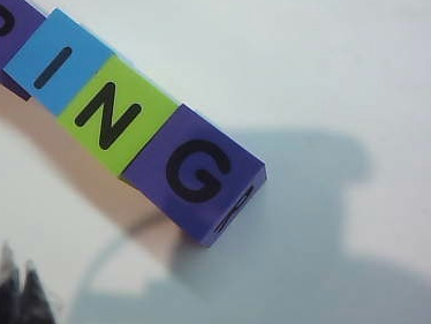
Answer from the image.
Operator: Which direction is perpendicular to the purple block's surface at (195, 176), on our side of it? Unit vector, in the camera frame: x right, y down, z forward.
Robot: (-0.09, -0.16, -0.98)
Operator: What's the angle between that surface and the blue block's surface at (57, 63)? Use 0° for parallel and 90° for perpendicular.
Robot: 1°.
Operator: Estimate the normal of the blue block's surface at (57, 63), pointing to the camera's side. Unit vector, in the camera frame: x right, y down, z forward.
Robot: (-0.09, -0.17, -0.98)
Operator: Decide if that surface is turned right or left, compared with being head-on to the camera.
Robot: Left.
